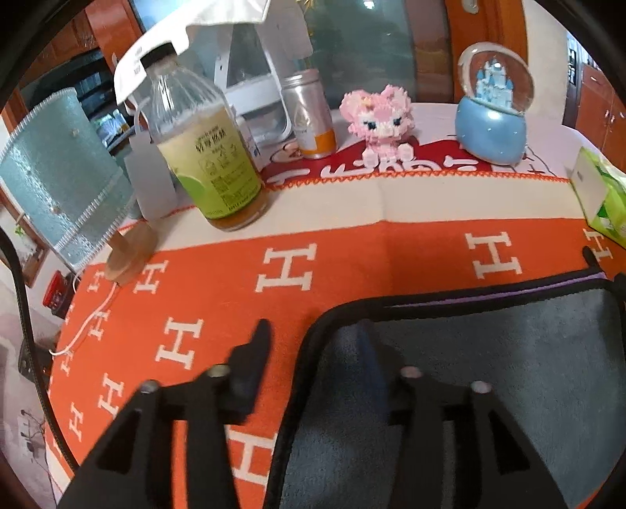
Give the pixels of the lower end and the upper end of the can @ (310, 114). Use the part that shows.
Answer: (320, 158) and (300, 70)
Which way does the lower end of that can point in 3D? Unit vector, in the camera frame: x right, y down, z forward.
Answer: (0.19, 0.68, 0.70)
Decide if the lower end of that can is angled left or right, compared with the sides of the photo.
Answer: right
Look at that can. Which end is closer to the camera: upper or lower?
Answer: the upper end
